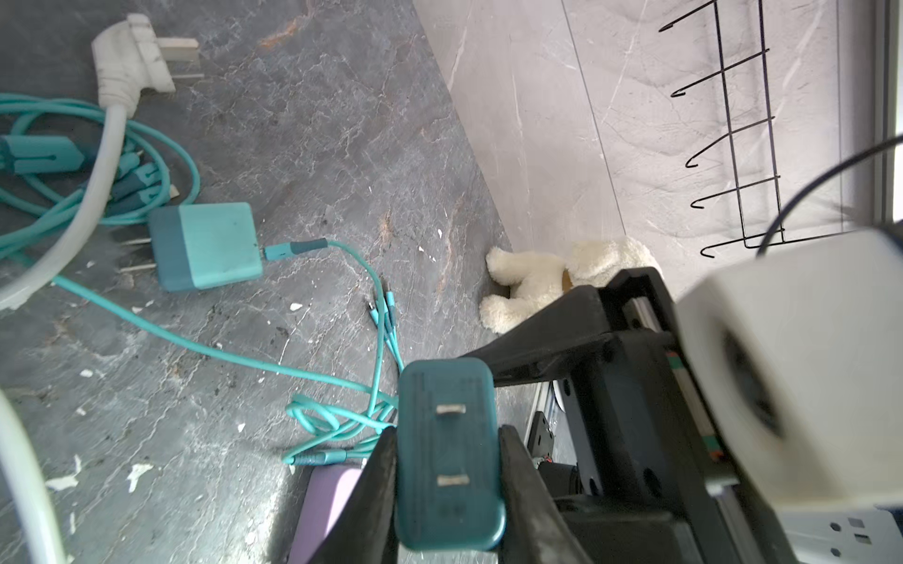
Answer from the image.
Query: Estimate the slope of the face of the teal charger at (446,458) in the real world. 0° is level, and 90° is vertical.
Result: 52 deg
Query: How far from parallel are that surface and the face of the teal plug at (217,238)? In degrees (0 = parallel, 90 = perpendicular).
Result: 40 deg
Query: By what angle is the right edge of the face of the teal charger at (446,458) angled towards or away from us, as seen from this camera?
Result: Away from us by 1 deg
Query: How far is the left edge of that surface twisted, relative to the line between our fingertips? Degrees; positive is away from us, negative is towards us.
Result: -1
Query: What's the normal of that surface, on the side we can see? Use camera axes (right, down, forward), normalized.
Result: (0.03, -0.42, -0.91)
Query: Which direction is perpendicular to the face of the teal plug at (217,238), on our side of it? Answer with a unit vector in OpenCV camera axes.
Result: (0.64, -0.15, -0.75)
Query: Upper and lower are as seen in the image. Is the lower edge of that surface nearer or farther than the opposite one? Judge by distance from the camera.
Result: Nearer
